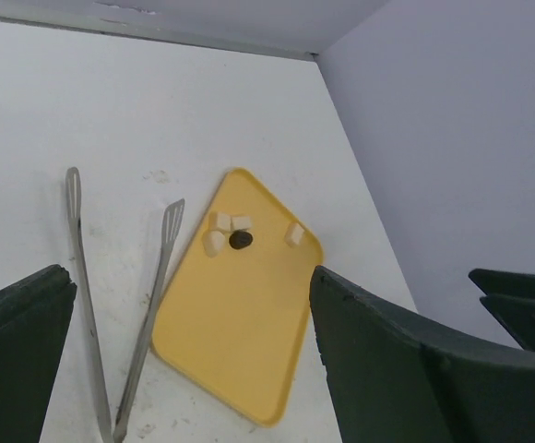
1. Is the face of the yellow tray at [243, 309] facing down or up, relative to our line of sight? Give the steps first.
Normal (right, down, forward): (0.70, -0.30, -0.65)
Result: Up
